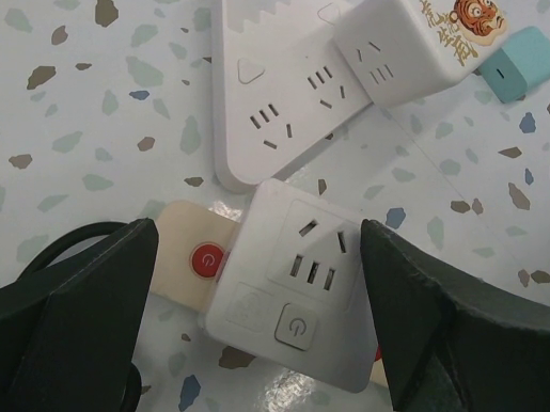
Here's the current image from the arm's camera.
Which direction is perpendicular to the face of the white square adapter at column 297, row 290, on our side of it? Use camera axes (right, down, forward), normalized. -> x=0.19, y=-0.15, z=-0.97
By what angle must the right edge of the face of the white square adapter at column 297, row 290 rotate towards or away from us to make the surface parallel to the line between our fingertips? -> Turn it towards us by 11 deg.
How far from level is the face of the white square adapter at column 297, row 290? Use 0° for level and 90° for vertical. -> 4 deg.
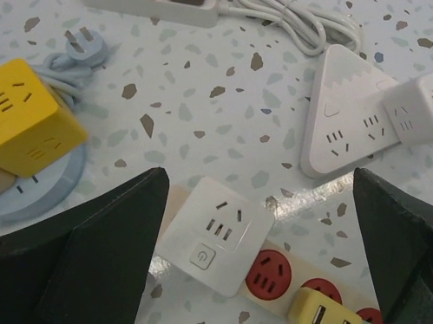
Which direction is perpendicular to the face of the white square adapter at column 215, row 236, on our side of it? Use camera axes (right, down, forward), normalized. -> x=0.00, y=-0.34, z=-0.94
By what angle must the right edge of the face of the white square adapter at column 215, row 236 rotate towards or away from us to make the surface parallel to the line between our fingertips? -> Turn it towards us by 9 deg.
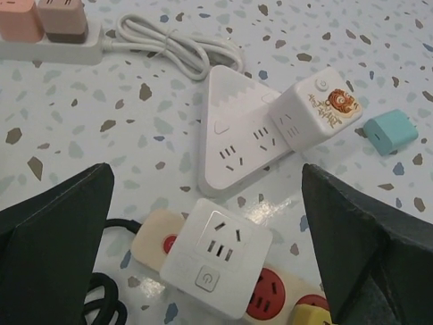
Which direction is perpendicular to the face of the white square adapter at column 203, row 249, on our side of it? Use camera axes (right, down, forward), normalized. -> x=0.39, y=-0.44, z=-0.81
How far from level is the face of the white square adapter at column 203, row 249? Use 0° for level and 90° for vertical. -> 16 deg.
